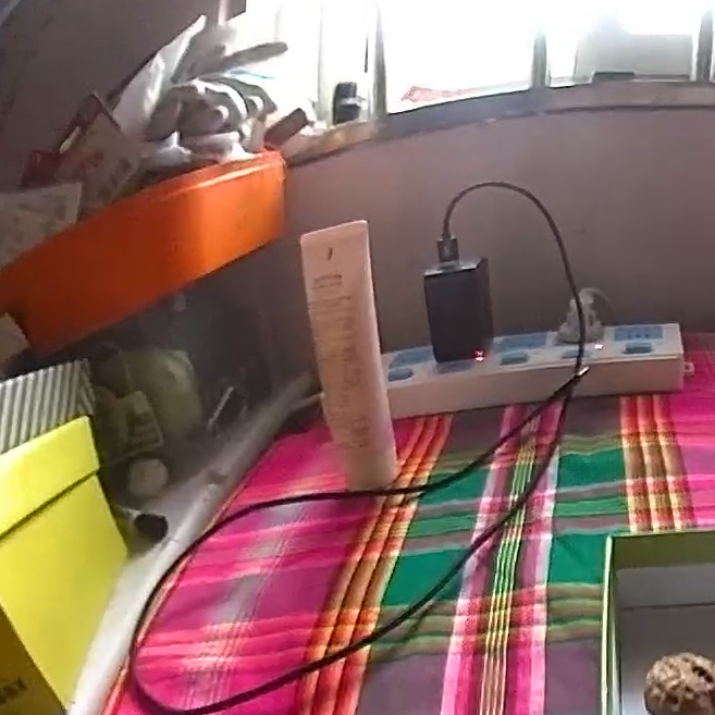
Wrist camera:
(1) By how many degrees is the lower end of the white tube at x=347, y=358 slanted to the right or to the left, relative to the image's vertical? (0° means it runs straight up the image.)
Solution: 10 degrees right.
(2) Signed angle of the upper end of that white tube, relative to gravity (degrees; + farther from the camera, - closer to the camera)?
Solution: 6
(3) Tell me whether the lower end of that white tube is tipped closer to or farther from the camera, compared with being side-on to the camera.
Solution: Farther.
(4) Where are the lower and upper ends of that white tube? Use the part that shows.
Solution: x=377, y=490 and x=329, y=226
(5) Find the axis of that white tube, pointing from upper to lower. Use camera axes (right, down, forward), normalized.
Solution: x=0.24, y=0.96, z=0.17
